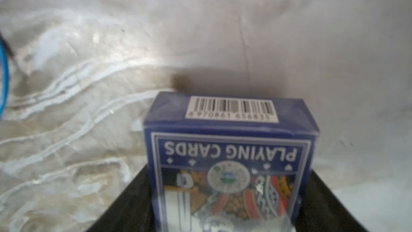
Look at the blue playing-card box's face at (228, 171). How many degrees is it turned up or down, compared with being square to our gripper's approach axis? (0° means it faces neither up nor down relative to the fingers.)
up by 6 degrees
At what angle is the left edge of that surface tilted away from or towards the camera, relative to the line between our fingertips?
0 degrees
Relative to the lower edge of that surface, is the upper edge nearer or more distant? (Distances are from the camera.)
nearer
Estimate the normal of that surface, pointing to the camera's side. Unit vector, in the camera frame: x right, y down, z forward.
x=-0.10, y=0.59, z=-0.80
